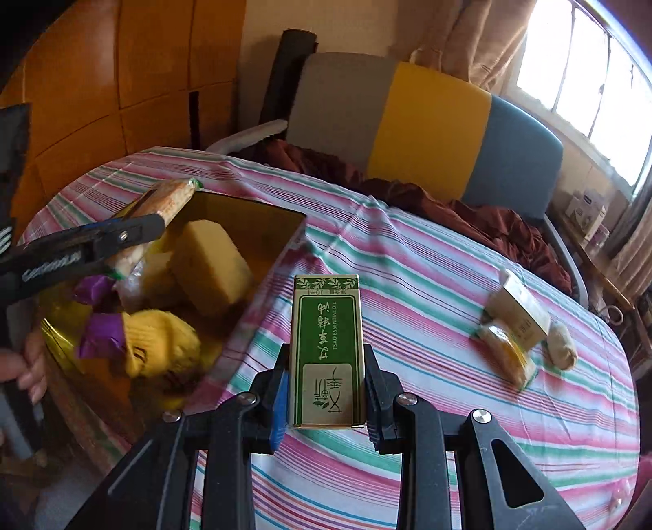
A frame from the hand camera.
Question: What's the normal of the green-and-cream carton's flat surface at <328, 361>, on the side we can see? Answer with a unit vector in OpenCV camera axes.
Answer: [-0.03, -0.57, -0.82]

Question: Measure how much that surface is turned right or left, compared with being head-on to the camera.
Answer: left by 2°

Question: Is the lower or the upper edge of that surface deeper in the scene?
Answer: the upper edge

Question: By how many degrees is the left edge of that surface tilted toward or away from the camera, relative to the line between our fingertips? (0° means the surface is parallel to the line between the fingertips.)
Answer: away from the camera by 3°

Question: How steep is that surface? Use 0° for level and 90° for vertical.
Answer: 17°

